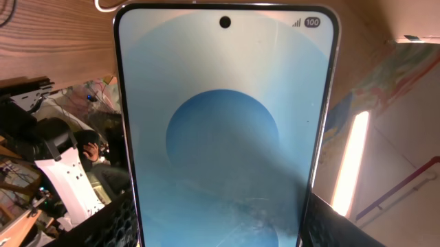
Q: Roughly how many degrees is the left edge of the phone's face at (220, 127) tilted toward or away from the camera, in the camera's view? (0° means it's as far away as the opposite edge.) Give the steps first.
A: Normal (right, down, forward): (-0.02, 0.30, -0.95)
Result: 1 degree away
